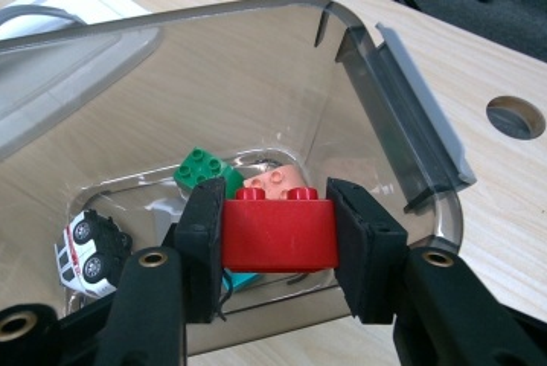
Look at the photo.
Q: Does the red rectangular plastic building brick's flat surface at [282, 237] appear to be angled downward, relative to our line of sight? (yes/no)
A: no
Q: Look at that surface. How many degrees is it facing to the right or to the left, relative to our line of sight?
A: right by 7°
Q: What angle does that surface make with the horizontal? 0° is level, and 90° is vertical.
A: 6°
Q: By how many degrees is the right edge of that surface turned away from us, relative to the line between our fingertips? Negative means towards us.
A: 0
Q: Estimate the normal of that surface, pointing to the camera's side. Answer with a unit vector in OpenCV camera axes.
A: x=0.09, y=-0.35, z=-0.93
